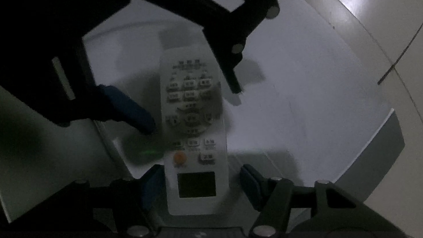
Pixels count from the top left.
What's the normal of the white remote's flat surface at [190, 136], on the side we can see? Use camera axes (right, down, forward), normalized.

x=0.00, y=-0.19, z=-0.98

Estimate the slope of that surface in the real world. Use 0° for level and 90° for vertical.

3°

